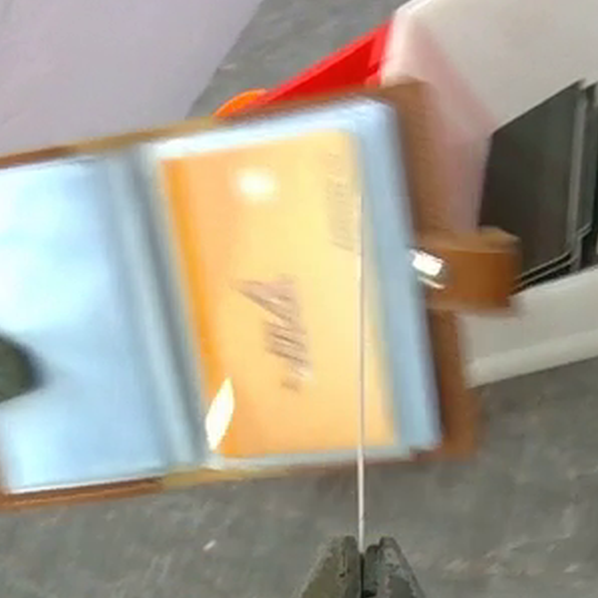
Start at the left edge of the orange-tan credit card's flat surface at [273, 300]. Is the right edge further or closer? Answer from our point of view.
Closer

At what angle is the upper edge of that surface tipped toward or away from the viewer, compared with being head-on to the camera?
Toward the viewer by 6 degrees

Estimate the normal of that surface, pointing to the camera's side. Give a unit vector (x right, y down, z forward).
x=-0.33, y=0.10, z=-0.94

